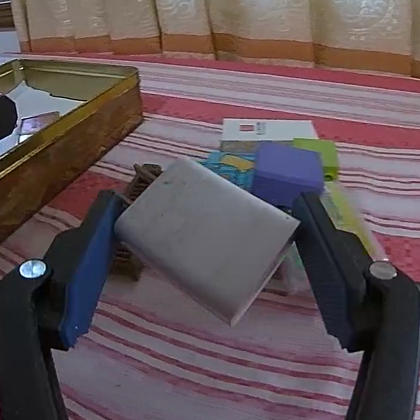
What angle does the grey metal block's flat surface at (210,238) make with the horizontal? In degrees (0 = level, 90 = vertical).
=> 26 deg
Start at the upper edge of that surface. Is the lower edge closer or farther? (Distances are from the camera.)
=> closer
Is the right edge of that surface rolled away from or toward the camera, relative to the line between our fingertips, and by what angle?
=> 5 deg toward
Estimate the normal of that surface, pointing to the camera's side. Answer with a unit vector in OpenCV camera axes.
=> [-0.07, -0.42, -0.90]
